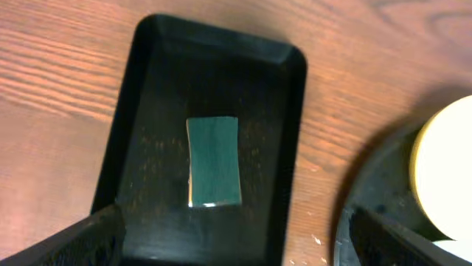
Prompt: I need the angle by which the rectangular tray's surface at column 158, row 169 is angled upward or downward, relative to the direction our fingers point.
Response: 34° upward

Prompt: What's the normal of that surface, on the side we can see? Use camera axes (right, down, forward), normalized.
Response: (0.14, -0.14, -0.98)

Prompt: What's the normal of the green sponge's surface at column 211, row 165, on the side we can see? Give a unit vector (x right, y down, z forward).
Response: (0.13, -0.13, -0.98)

